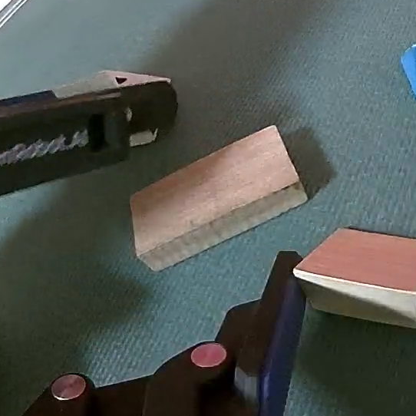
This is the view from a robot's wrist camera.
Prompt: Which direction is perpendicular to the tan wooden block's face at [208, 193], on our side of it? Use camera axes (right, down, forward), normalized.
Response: (-0.42, -0.52, -0.74)

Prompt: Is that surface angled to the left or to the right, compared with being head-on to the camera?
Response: To the left.

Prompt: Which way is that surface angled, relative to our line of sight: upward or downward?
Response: Upward.

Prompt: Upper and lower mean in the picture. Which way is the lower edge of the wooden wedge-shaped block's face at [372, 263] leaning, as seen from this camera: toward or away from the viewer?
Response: Toward the viewer.

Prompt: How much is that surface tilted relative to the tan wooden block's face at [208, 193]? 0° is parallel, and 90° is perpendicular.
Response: 37 deg.

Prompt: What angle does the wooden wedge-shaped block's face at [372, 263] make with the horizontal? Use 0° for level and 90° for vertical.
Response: 36 deg.

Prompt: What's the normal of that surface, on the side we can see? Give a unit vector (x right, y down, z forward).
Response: (-0.07, -0.92, -0.38)

